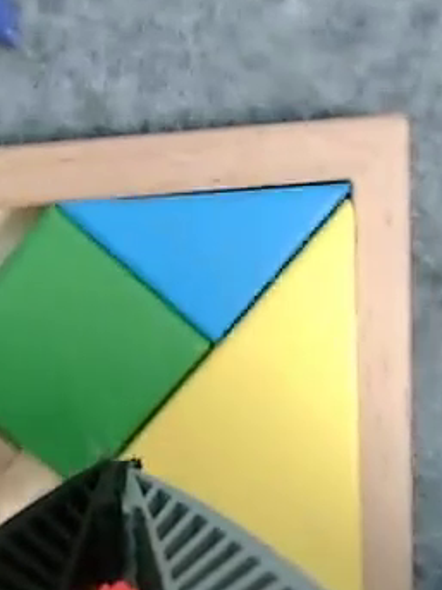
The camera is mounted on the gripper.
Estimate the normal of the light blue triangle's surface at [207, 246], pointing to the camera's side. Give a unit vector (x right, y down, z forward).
(0.09, 0.10, -0.99)
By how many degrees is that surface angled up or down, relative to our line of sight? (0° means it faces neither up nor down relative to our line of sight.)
down by 2°
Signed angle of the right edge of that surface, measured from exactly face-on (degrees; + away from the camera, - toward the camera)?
4
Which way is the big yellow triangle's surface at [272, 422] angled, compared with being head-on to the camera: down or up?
down
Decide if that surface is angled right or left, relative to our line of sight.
right
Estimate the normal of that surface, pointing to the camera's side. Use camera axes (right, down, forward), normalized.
(0.10, 0.12, -0.99)
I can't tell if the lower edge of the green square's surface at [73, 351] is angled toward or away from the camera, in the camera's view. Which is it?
away
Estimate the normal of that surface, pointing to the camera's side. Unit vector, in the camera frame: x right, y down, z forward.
(0.08, 0.11, -0.99)
